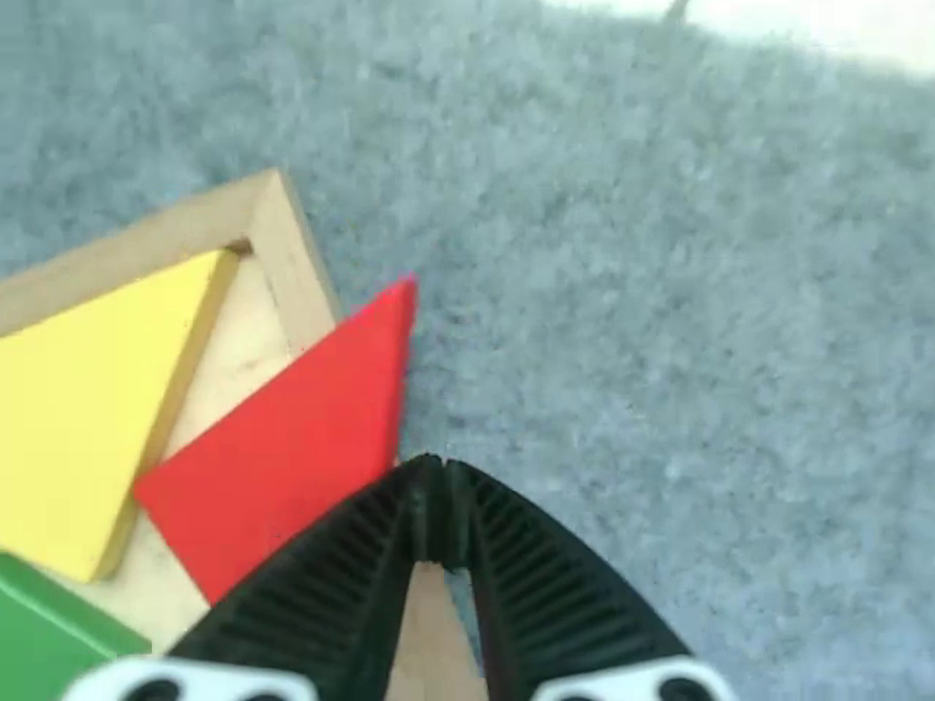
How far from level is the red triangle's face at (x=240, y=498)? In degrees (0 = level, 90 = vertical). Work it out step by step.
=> Normal (right, down, forward): (-0.12, 0.11, -0.99)
Up: (-0.07, 0.09, -0.99)
Result: 3°
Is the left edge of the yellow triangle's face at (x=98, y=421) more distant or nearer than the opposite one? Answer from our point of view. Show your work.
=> Normal (right, down, forward): (-0.08, 0.05, -1.00)
Result: More distant
